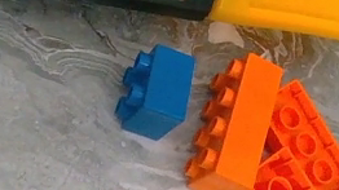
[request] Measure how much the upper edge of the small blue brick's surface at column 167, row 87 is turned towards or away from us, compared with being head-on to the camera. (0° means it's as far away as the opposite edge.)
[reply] 23° away from us
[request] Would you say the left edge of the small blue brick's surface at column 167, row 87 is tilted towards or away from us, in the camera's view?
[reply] towards us
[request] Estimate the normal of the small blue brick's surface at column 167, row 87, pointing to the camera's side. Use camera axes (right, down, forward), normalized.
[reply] (0.38, -0.35, -0.86)
